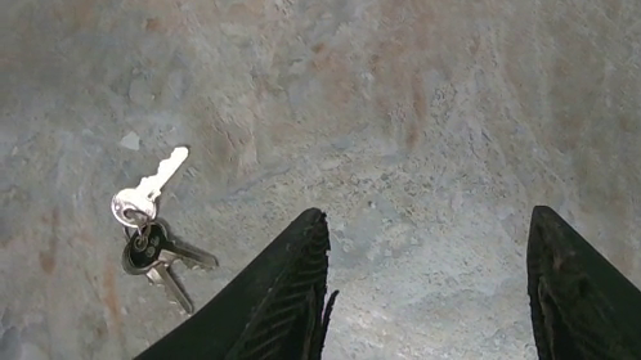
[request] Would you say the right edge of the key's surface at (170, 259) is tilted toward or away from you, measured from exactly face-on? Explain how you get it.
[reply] Normal (right, down, forward): x=-0.40, y=0.11, z=-0.91
Result: toward
